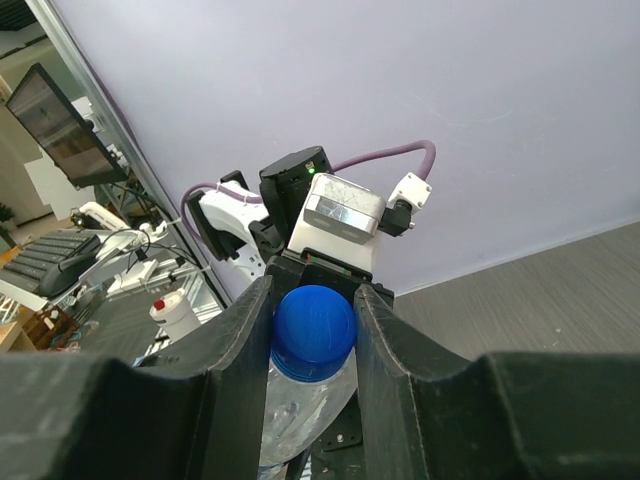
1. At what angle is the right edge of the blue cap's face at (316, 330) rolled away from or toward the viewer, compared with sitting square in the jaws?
7 deg away from the viewer
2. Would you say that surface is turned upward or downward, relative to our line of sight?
Upward
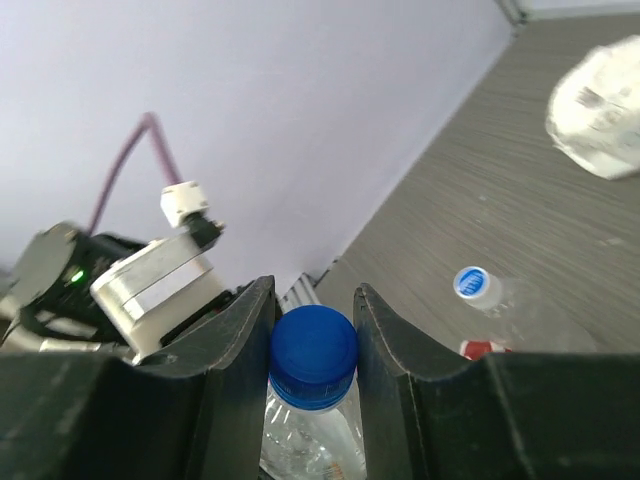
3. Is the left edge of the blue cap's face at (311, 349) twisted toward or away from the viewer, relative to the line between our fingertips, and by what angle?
3 deg toward the viewer
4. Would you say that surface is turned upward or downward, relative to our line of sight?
Upward
